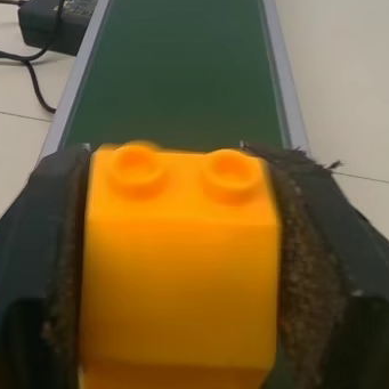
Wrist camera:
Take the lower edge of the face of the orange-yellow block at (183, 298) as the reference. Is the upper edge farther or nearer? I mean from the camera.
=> Nearer
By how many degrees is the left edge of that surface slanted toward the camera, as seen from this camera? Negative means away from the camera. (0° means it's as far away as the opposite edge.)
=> 7
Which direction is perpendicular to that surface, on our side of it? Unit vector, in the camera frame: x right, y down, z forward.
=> x=0.14, y=0.30, z=-0.94
